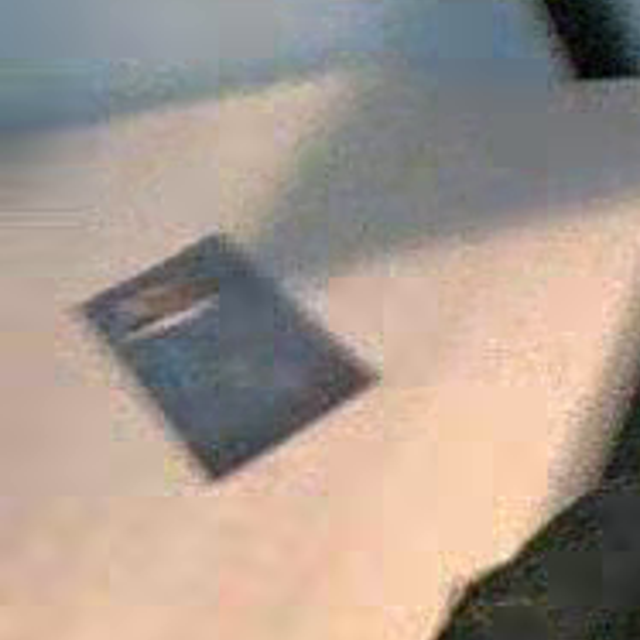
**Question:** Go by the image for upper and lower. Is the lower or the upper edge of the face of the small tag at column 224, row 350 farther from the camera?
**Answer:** Upper

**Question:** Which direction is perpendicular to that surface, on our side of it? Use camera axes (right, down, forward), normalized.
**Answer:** (-0.51, -0.72, -0.47)

